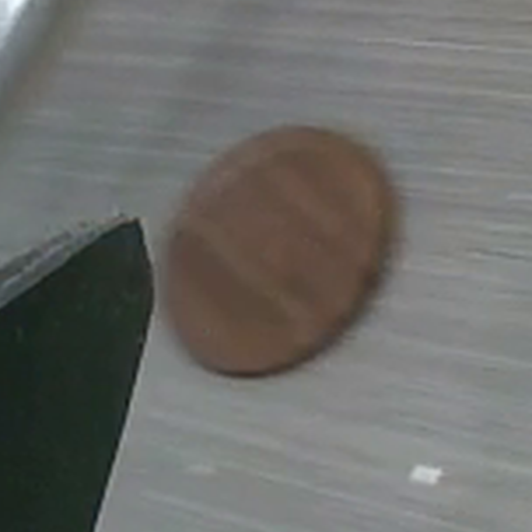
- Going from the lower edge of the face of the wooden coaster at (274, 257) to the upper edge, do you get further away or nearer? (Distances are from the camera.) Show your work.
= Normal (right, down, forward): [-0.54, -0.36, -0.76]
Result: Further away
